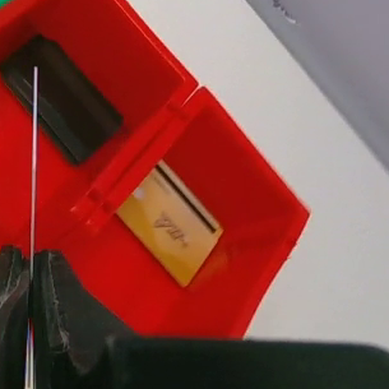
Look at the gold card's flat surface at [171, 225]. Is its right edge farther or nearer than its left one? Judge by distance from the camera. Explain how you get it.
Normal (right, down, forward): (0.63, -0.22, -0.75)
Result: Farther
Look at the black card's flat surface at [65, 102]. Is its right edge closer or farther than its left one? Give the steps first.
Normal (right, down, forward): (0.61, -0.24, -0.75)
Result: Farther
